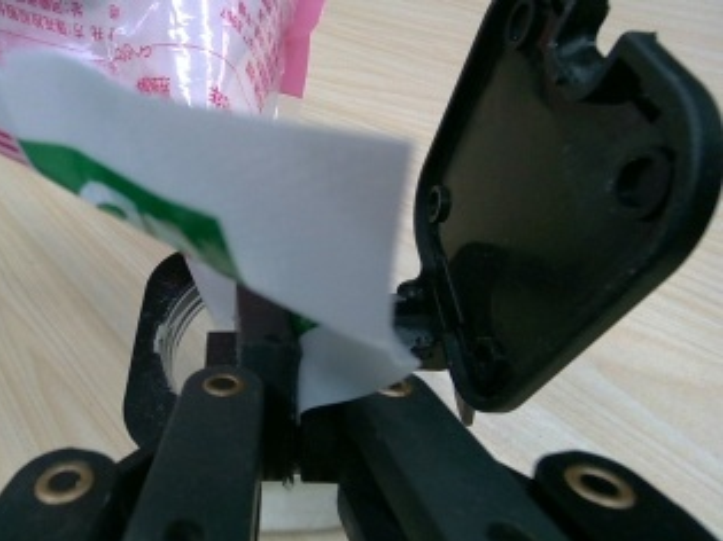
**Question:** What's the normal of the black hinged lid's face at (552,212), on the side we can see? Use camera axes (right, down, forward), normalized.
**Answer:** x=-0.97, y=-0.05, z=-0.22

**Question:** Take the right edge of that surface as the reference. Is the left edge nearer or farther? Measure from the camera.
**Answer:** farther

